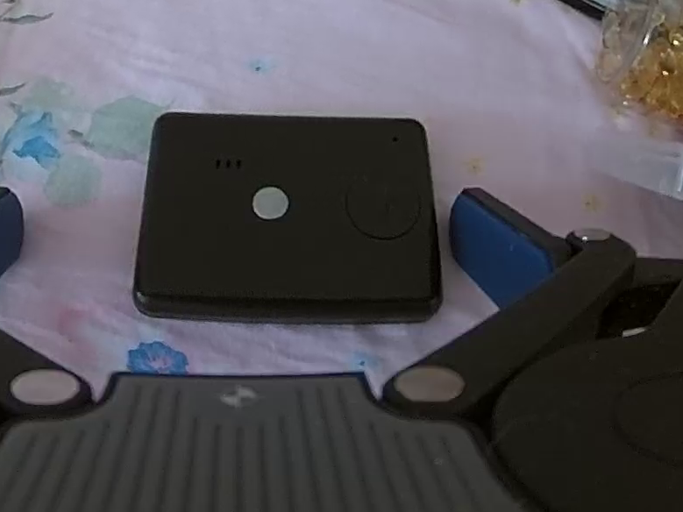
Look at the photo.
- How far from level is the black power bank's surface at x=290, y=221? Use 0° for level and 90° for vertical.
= 1°.
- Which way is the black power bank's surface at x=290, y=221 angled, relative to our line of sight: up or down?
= Up.
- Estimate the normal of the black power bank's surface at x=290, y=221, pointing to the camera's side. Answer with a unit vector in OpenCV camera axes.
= x=0.14, y=-0.32, z=-0.94
